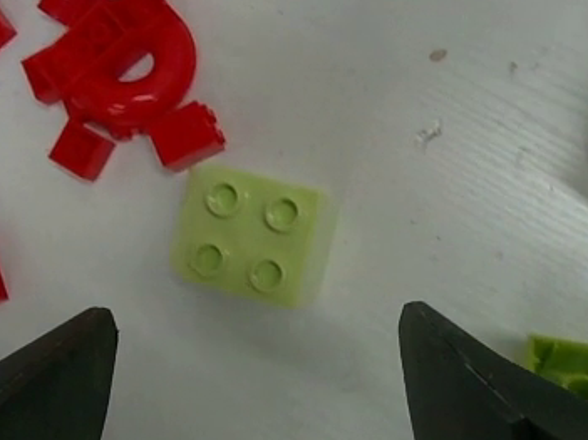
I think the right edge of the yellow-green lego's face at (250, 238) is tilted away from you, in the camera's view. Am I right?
No.
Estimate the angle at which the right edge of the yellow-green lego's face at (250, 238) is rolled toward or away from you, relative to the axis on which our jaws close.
Toward me by 11 degrees.
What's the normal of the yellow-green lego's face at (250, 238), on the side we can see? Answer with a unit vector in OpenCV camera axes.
(-0.18, -0.07, -0.98)
